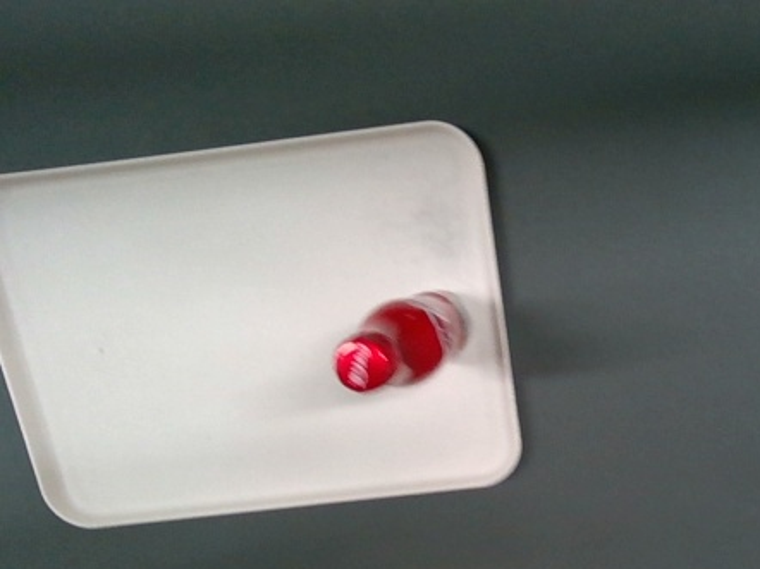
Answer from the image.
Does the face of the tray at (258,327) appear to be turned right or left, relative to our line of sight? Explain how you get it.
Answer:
Normal (right, down, forward): (-0.25, 0.05, -0.97)
Result: Left
